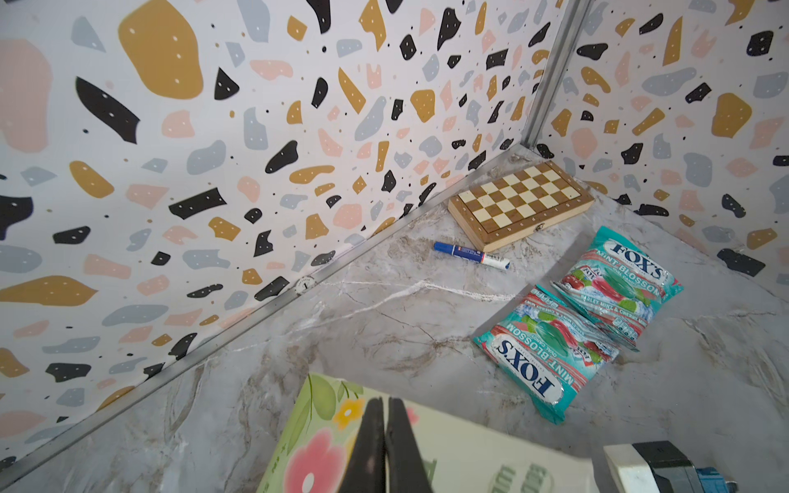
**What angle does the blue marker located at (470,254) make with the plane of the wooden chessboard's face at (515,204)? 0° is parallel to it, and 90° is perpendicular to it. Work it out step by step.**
Ends: right (509,265); left (434,244)
Axis, left to right (right, down, forward): (0.93, 0.25, -0.28)
Other normal: (-0.04, -0.59, -0.81)
Result: 2 degrees

